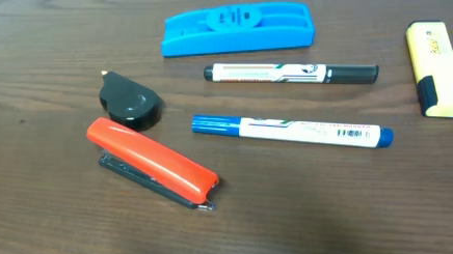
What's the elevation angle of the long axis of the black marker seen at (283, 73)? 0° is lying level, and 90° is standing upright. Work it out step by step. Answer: Ends: right (377, 74); left (204, 72)
Axis, left to right (right, down, forward): (1.00, 0.09, -0.05)
Up: (0.03, -0.72, -0.69)
Result: 0 degrees.
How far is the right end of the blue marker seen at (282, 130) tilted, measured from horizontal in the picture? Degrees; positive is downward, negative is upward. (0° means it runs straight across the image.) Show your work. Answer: Ends: right (393, 139); left (192, 123)
Result: 5
